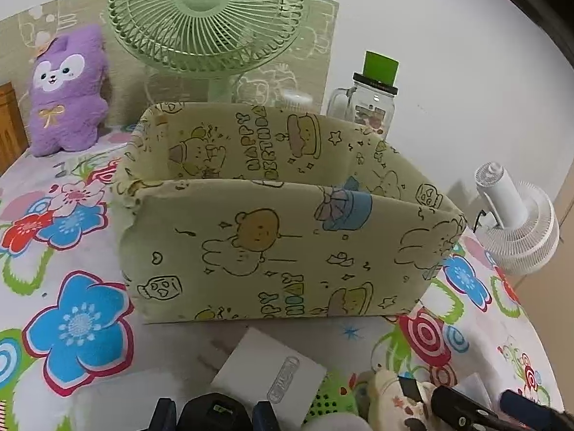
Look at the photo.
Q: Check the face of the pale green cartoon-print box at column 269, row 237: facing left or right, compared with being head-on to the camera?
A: Right
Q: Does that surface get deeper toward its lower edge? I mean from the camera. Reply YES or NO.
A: YES
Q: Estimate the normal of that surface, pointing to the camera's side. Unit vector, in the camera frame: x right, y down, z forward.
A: (0.23, 0.60, -0.77)
